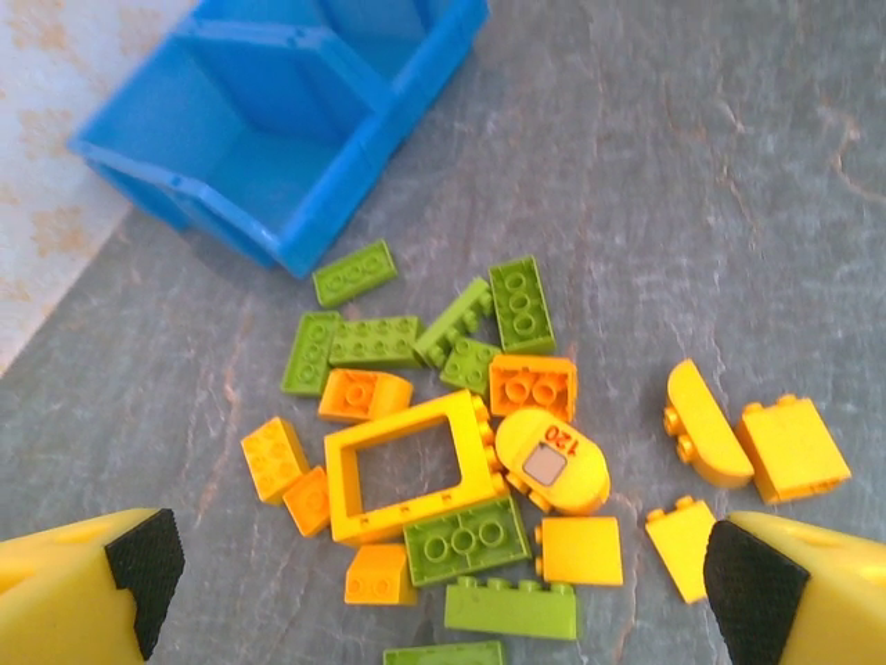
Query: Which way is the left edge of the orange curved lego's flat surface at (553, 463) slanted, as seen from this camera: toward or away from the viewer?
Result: Away
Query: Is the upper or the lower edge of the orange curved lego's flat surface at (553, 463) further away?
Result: Upper
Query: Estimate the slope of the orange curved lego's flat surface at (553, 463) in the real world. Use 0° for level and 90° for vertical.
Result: 1 degree
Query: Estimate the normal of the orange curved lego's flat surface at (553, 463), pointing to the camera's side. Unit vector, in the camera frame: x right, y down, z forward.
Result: x=-0.32, y=-0.44, z=-0.84
